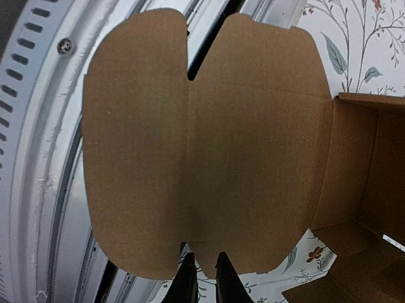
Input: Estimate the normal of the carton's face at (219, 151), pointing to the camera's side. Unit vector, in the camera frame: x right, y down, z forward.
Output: [0.16, 0.21, -0.96]
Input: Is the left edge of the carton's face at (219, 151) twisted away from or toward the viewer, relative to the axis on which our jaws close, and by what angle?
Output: Toward by 9 degrees.
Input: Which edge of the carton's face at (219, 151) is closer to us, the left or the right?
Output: Left.
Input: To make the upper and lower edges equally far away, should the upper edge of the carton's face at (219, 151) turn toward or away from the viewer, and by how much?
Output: Turn it away from the viewer by 13 degrees.
